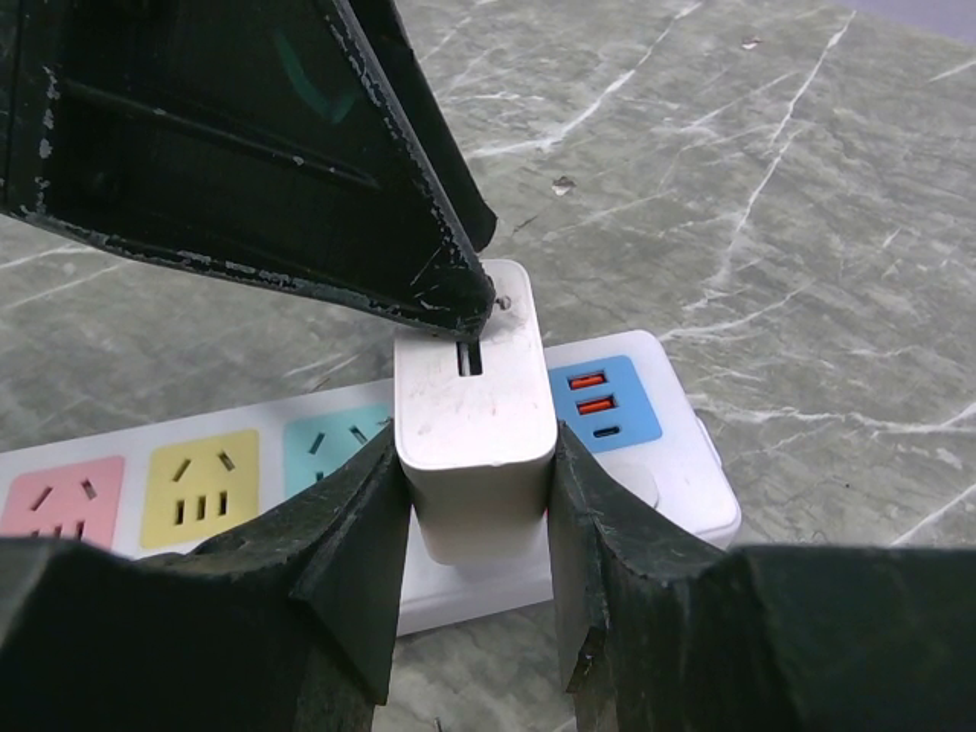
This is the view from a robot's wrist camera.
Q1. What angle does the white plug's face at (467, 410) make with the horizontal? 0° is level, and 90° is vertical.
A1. 2 degrees

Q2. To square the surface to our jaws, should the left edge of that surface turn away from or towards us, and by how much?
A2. 0 degrees

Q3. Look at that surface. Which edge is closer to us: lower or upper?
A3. lower

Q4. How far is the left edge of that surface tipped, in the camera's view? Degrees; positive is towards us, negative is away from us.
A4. -4

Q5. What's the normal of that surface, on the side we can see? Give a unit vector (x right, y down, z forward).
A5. [-0.03, -0.62, -0.79]

